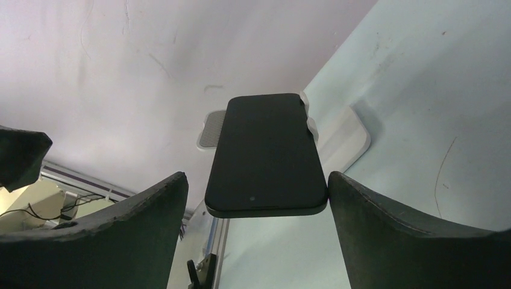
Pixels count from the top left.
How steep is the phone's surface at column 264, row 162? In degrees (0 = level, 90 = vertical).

54°

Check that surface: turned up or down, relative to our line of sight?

up

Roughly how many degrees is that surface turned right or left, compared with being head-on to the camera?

left by 6°

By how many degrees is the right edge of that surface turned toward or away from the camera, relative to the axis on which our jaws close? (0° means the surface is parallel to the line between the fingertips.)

toward the camera by 4°

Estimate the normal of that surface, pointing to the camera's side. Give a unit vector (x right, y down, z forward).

(-0.09, -0.82, -0.57)

